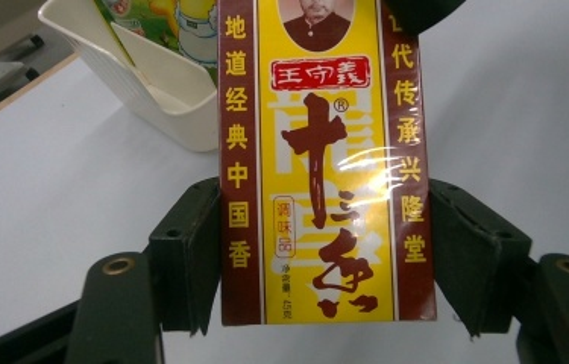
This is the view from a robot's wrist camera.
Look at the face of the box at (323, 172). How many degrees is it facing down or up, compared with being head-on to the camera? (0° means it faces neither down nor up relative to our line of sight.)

6 degrees up.

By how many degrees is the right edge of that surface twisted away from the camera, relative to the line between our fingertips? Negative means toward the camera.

-4

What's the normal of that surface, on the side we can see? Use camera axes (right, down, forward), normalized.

x=-0.08, y=-0.07, z=-0.99

